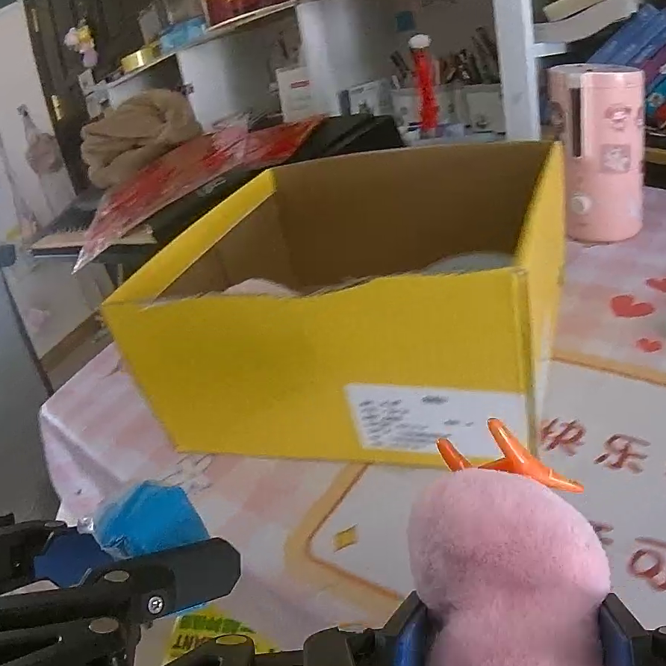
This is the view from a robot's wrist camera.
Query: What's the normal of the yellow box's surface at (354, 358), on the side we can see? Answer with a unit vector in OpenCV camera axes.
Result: [-0.34, 0.56, -0.76]
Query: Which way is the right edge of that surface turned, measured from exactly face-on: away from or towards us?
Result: Towards us
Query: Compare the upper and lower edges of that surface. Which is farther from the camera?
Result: The lower edge
